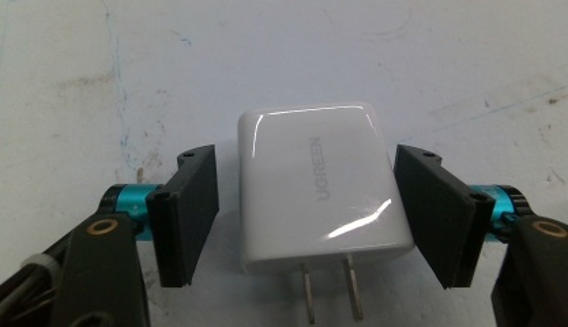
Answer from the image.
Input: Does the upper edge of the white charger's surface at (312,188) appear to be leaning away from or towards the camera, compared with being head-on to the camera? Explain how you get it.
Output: Normal (right, down, forward): [0.06, -0.49, -0.87]
Result: Away from the camera.
